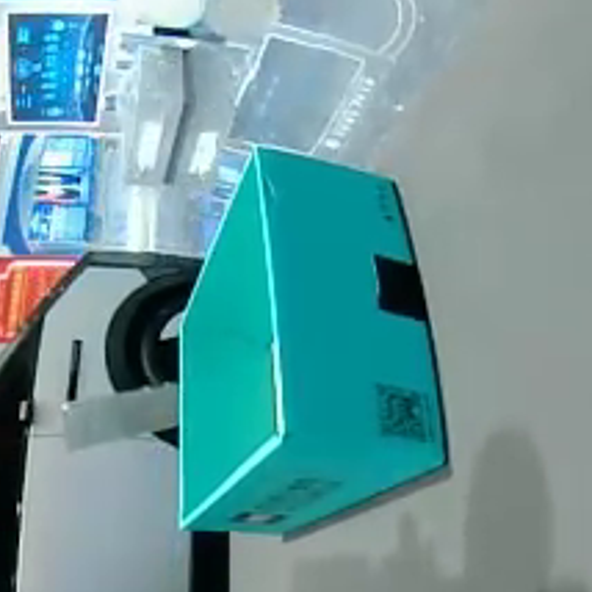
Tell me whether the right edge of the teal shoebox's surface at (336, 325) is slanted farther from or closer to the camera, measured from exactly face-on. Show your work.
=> Normal (right, down, forward): x=0.38, y=-0.52, z=-0.76
Result: farther
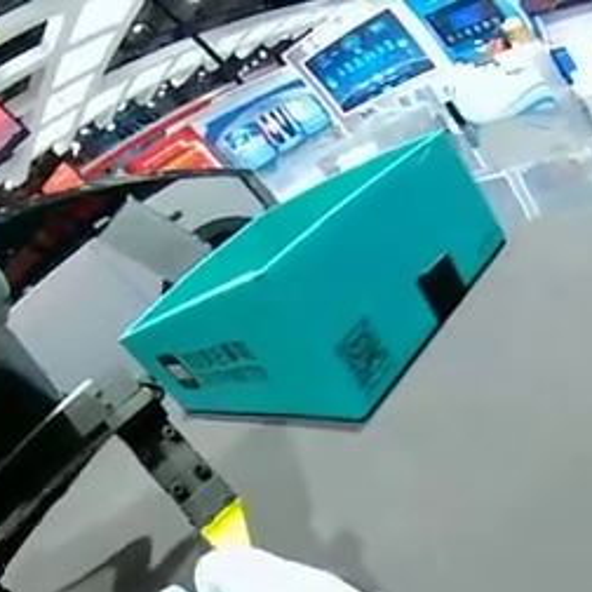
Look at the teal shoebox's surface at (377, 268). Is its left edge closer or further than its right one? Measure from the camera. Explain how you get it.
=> Normal (right, down, forward): x=0.57, y=-0.16, z=-0.80
Result: closer
